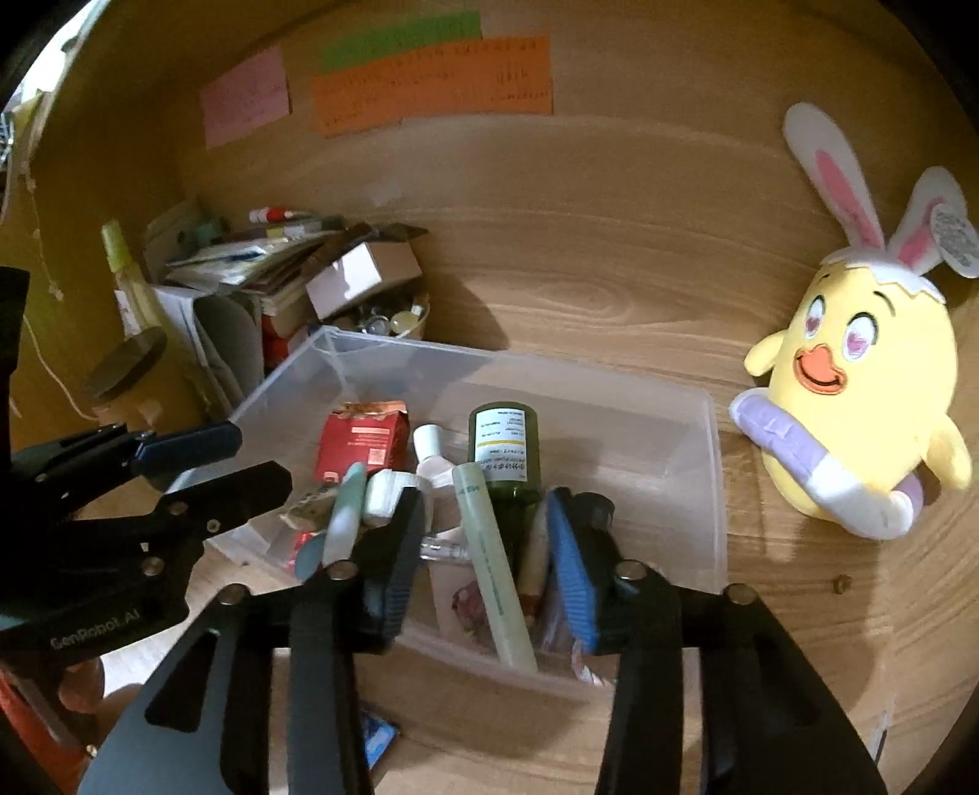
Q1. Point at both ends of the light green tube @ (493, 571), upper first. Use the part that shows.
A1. (464, 463) and (524, 676)

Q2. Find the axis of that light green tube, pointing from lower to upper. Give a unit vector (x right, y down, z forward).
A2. x=-0.27, y=-0.83, z=0.49

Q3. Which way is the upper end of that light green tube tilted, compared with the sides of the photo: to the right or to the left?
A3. To the left.

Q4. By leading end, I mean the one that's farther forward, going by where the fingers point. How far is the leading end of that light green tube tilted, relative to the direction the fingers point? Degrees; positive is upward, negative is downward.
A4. 46

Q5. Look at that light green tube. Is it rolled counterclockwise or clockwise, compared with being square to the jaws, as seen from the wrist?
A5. Counterclockwise.

